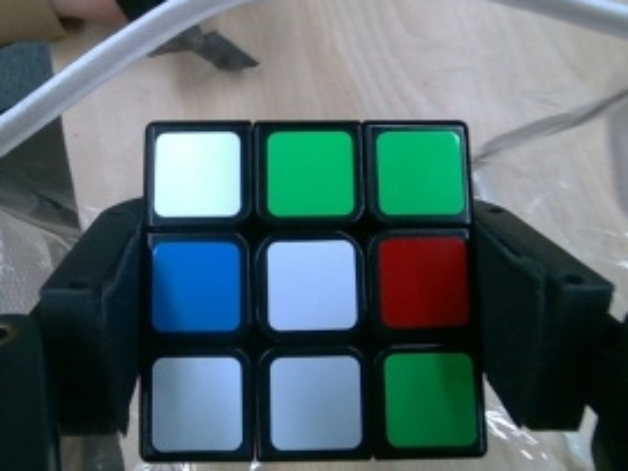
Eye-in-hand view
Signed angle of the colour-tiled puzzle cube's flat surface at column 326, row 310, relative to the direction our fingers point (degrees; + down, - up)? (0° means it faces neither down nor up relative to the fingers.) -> -26
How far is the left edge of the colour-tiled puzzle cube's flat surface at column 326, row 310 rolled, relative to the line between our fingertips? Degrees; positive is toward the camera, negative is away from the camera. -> -1
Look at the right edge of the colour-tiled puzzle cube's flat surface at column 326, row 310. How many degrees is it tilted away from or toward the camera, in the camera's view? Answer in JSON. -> {"direction": "away", "degrees": 8}
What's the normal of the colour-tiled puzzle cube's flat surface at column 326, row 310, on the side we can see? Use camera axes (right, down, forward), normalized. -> (0.11, -0.07, -0.99)
